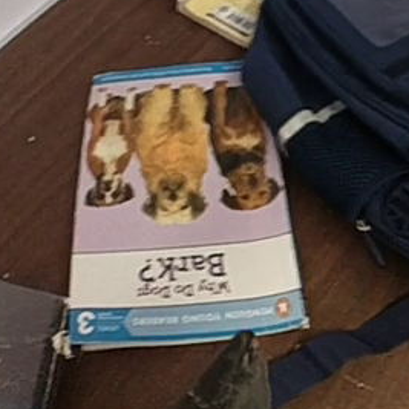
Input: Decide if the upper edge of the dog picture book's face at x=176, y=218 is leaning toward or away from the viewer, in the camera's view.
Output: Away.
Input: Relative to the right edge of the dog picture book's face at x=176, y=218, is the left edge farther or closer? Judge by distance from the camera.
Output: Farther.
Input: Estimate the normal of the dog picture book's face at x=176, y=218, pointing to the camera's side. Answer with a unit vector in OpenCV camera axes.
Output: (-0.13, -0.49, -0.86)
